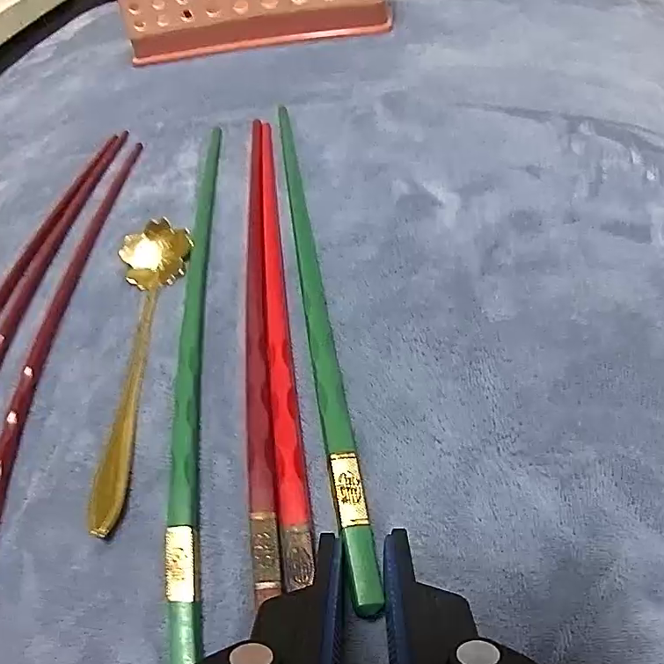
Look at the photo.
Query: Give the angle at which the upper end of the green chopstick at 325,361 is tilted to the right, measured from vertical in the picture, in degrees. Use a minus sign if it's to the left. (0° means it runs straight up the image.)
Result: -10
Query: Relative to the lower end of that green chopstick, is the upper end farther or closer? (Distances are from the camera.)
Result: Farther
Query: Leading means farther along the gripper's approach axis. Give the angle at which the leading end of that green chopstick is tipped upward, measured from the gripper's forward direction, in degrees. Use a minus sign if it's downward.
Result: 43
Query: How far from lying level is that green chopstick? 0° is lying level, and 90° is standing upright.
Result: 1 deg
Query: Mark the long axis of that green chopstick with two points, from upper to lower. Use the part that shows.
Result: 281,106 and 373,617
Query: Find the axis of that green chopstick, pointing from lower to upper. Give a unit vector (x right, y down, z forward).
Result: (-0.15, -0.75, 0.65)
